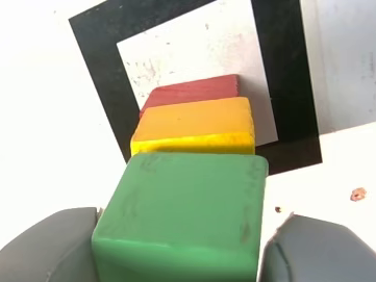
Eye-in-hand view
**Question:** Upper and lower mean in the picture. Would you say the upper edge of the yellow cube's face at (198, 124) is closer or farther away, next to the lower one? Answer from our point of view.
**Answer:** farther away

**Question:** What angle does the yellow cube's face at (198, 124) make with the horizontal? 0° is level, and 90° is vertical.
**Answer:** 86 degrees

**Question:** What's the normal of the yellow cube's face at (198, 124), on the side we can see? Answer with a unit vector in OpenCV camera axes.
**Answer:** x=-0.08, y=-0.91, z=-0.42

